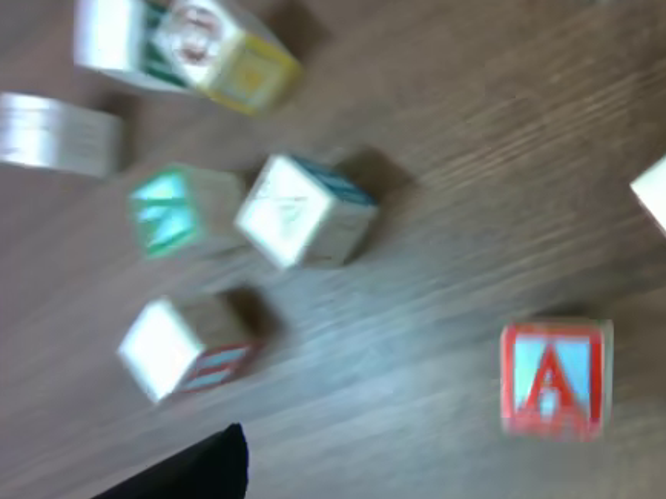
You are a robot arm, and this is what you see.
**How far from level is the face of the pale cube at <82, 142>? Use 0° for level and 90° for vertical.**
89 degrees

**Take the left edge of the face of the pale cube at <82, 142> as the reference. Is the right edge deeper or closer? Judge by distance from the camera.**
deeper

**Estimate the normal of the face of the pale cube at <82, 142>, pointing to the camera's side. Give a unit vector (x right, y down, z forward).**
[0.77, 0.21, -0.60]

